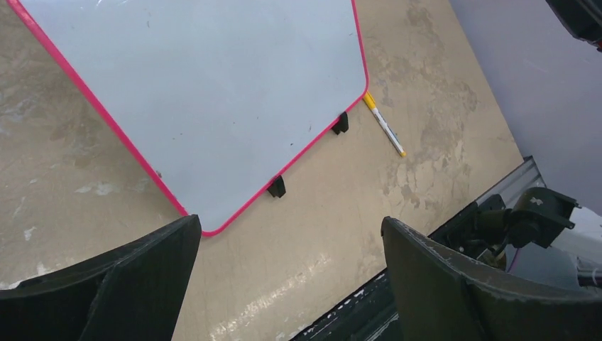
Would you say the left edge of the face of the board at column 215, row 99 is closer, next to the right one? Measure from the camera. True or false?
true
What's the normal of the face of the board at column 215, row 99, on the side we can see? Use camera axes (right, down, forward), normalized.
x=0.71, y=0.24, z=-0.66
